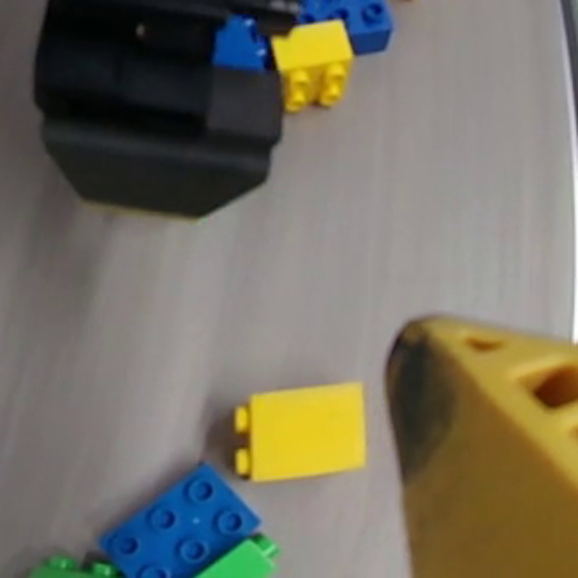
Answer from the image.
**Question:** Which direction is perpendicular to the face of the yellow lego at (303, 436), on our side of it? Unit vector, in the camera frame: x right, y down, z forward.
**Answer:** [0.07, -0.26, -0.96]

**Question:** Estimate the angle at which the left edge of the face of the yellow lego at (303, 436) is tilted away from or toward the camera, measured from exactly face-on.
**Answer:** toward the camera by 6 deg

